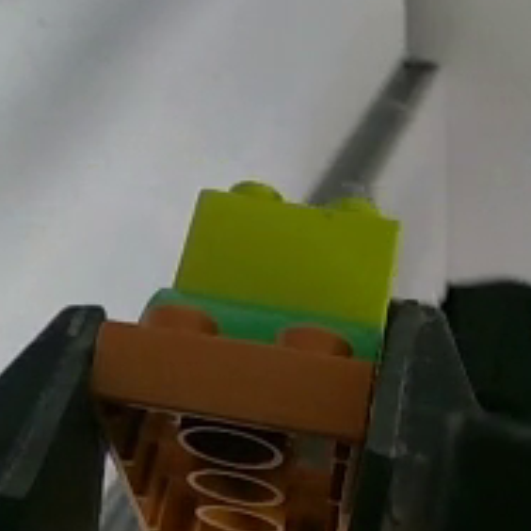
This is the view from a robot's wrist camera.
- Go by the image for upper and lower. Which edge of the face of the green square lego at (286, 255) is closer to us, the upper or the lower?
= Lower.
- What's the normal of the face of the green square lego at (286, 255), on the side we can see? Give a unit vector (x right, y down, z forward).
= [0.04, -0.44, -0.90]
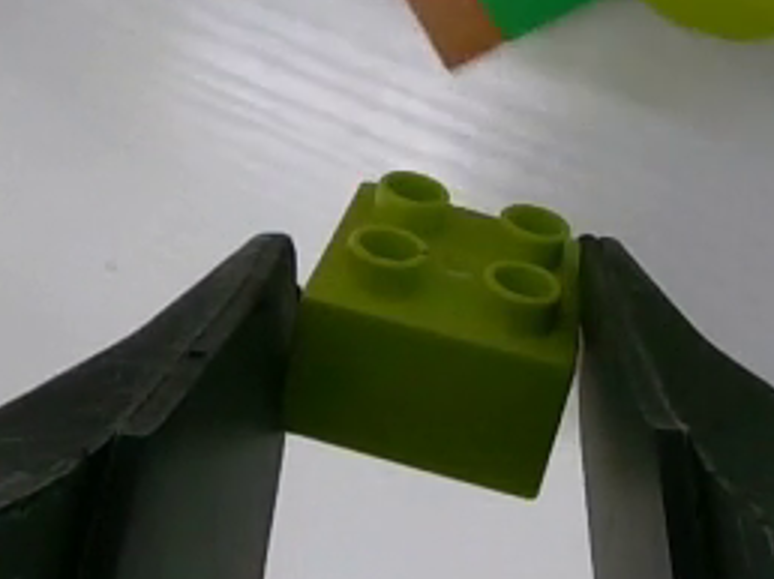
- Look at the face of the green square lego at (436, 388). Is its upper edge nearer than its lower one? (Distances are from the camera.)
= Yes.
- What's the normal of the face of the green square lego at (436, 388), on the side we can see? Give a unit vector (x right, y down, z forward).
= [-0.20, 0.54, -0.82]
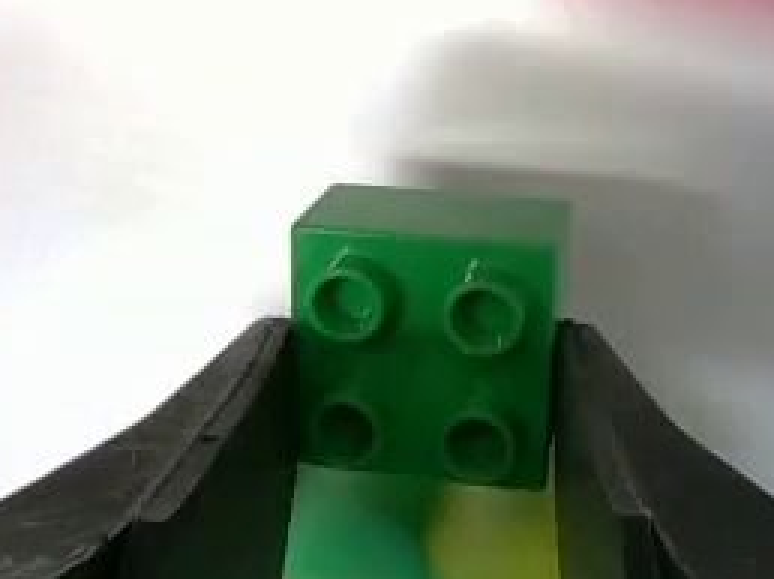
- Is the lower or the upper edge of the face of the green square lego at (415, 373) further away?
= Lower.
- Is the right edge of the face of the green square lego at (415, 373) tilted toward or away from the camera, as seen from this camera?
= Toward.
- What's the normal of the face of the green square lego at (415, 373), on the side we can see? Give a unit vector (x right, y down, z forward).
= [-0.19, 0.31, -0.93]
